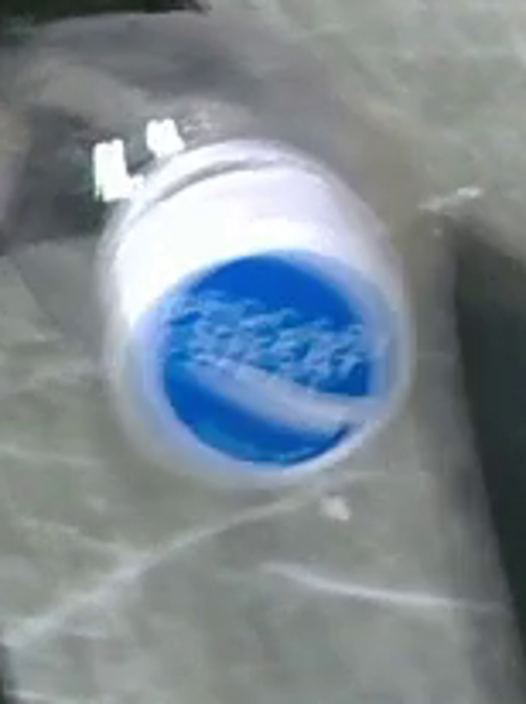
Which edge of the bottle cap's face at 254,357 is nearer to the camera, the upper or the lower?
the upper edge

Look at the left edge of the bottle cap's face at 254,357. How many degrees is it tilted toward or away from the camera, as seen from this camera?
7° toward the camera

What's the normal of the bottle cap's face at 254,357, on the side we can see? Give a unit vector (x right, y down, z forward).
[0.11, 0.39, -0.91]

